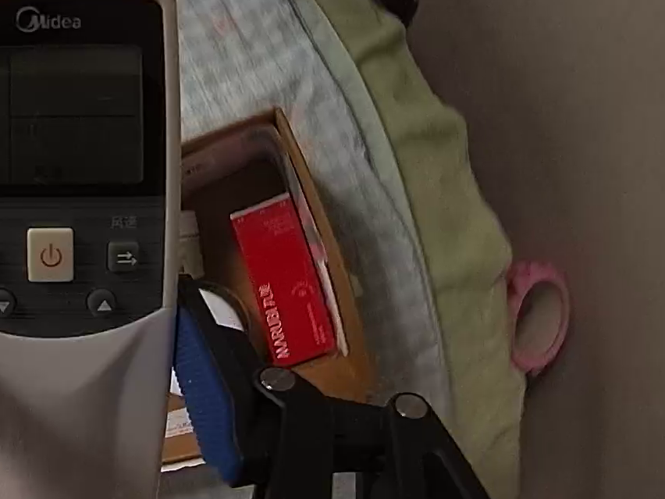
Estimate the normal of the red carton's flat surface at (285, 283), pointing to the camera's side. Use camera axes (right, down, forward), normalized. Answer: [0.17, 0.01, -0.98]
